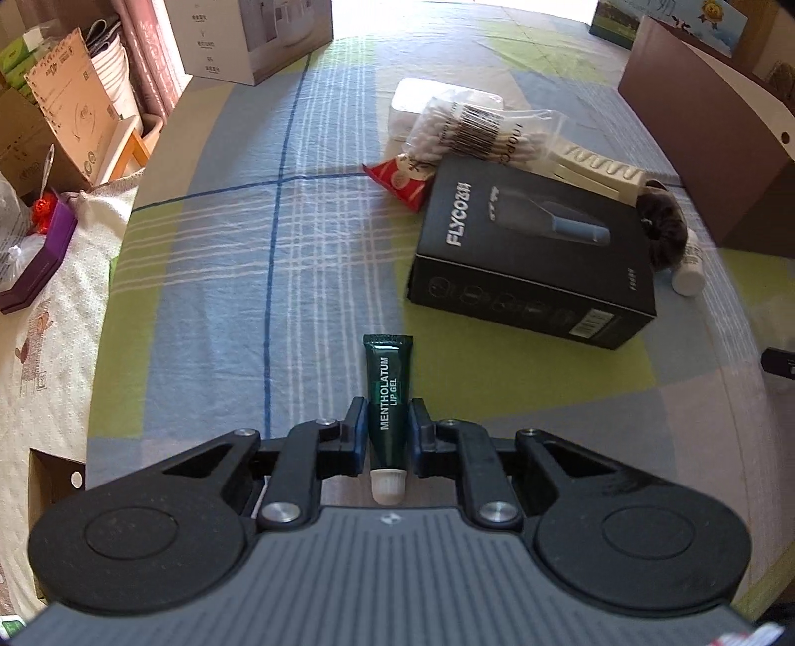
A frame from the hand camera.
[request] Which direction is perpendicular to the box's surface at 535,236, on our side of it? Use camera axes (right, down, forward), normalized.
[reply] x=0.02, y=-0.43, z=-0.90
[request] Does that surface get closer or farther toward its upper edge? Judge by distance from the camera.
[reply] farther
